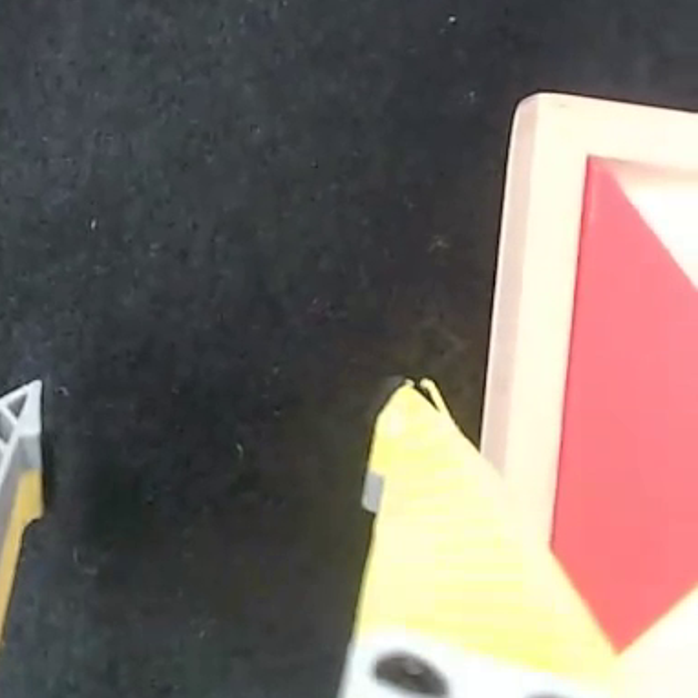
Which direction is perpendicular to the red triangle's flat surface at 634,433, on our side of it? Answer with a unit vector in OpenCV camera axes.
(0.34, -0.01, -0.94)
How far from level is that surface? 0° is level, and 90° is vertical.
2°
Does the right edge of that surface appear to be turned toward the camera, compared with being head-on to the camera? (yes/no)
No
